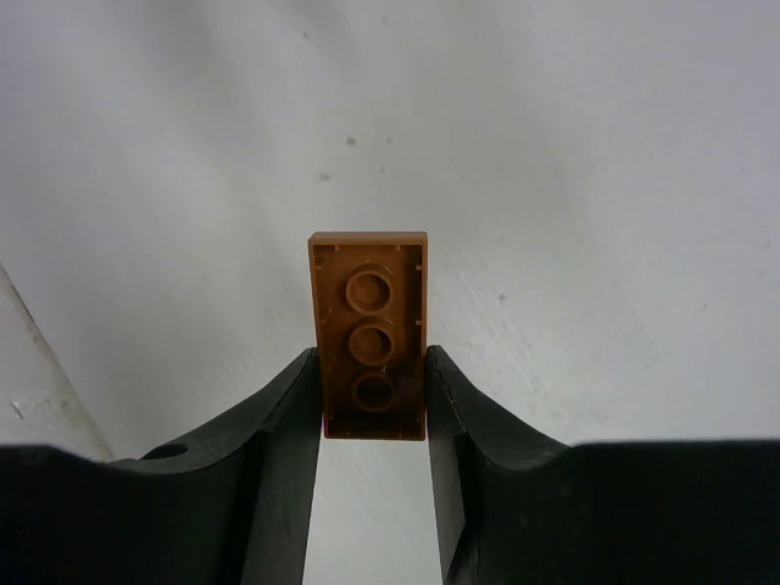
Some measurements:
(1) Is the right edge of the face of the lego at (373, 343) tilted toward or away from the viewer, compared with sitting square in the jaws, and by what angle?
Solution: 0°
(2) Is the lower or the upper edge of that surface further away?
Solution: lower
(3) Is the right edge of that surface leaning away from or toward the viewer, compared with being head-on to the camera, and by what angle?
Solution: 3° toward
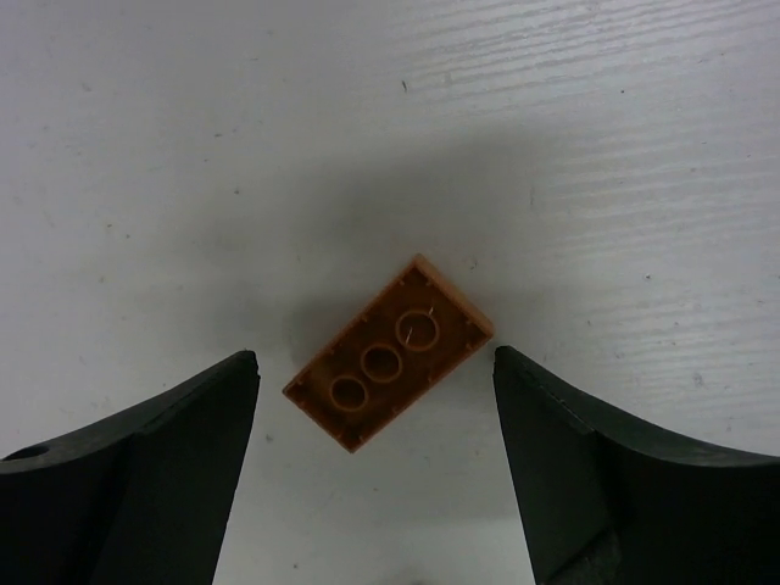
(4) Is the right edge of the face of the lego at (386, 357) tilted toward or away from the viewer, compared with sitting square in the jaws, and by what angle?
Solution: 11° toward
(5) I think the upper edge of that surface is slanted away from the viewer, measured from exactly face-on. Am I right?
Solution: no
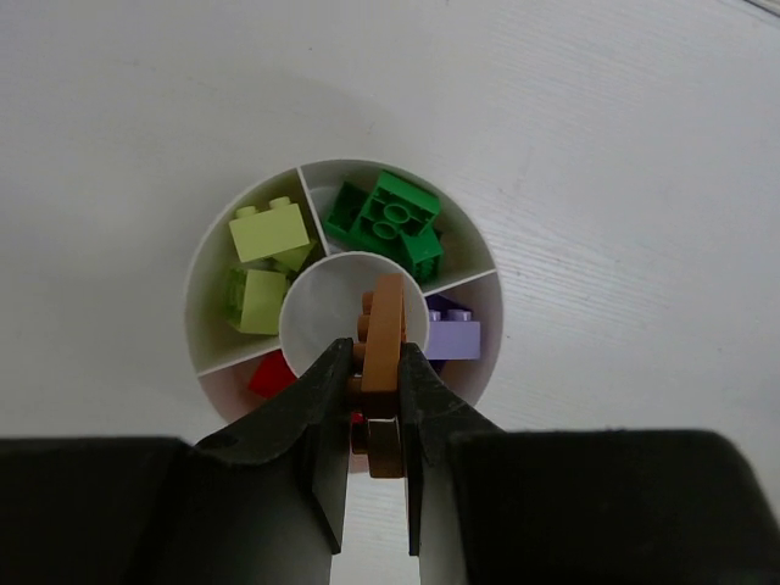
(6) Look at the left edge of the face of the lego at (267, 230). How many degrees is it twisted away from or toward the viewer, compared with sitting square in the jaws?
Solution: 7° toward
